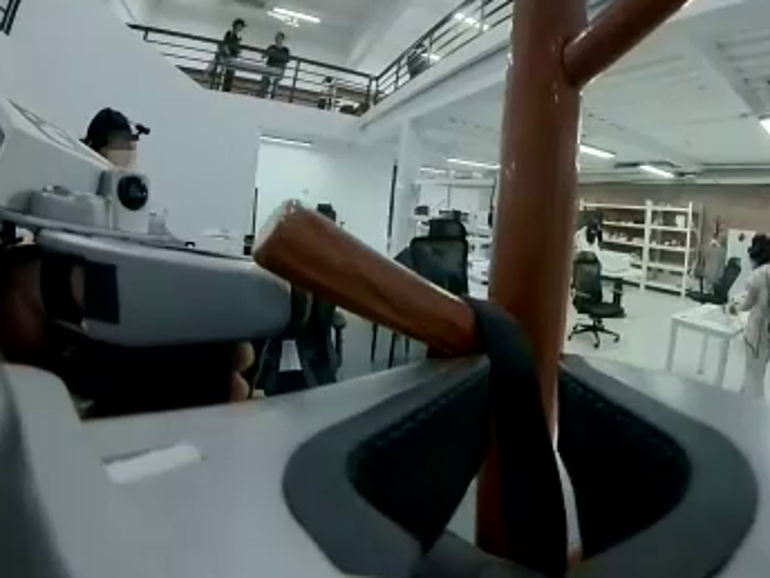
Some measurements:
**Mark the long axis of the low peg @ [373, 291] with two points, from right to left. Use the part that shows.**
[480, 345] and [265, 225]

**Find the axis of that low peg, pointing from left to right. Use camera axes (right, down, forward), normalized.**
(0.83, 0.47, 0.31)

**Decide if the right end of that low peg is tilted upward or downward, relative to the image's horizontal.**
Downward

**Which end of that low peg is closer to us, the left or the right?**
The left end

